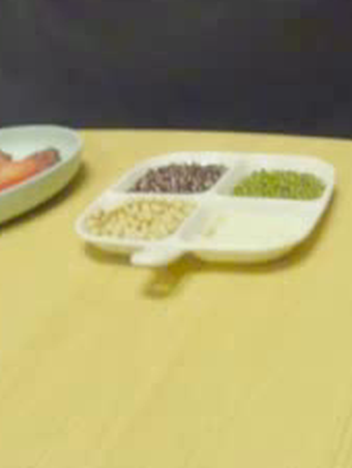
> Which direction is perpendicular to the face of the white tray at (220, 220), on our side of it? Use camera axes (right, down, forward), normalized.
(-0.10, -0.86, -0.50)
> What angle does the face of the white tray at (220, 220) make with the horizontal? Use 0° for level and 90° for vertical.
4°.
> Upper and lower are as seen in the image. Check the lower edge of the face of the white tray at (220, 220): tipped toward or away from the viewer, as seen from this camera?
Toward the viewer.
